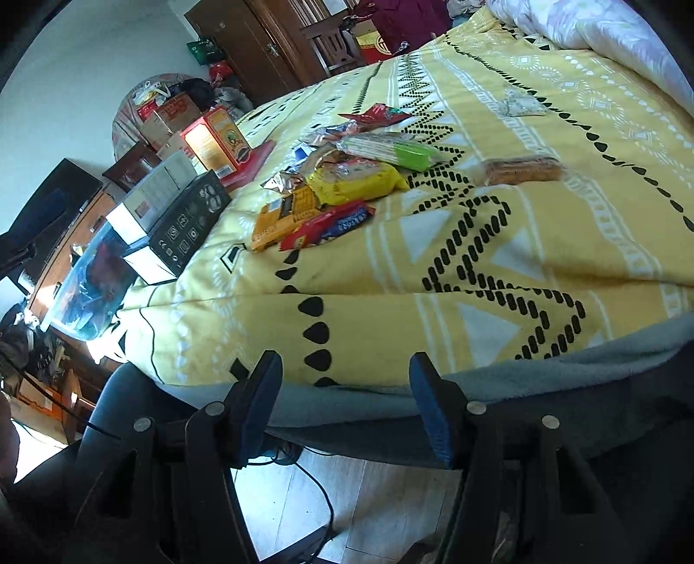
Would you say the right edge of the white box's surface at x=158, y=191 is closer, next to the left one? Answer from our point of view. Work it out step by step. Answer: Normal (right, down, forward): [0.95, -0.13, -0.27]
Result: No.
